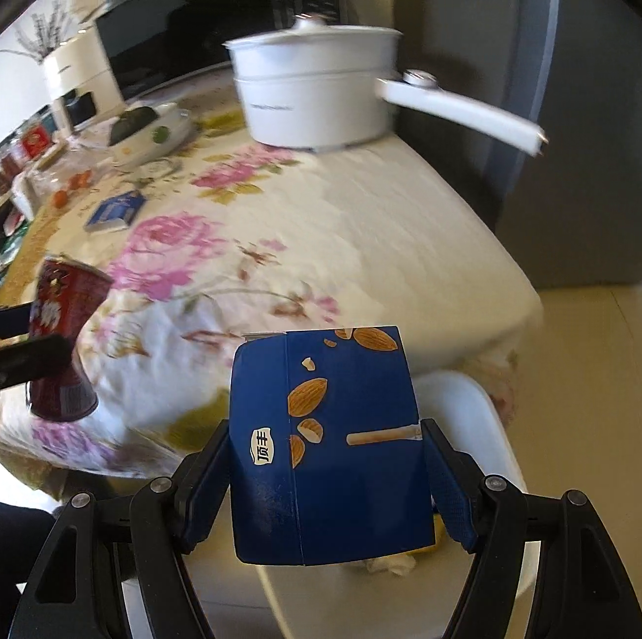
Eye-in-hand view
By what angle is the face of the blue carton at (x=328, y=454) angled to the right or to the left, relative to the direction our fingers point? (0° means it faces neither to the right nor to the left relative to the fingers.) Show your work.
Normal (right, down, forward): [-0.02, -0.55, -0.83]
Fingers: [0.02, -0.17, 0.98]
Result: 0 degrees
